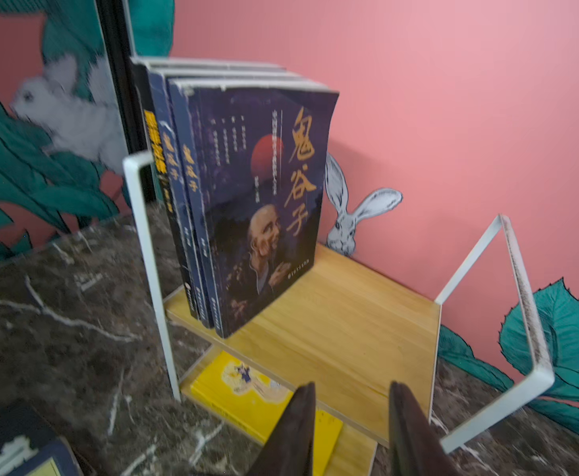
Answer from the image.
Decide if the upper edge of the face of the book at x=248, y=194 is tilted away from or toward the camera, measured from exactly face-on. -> toward
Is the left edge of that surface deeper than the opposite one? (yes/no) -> no
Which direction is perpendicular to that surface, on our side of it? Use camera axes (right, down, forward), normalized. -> (0.76, 0.37, -0.54)
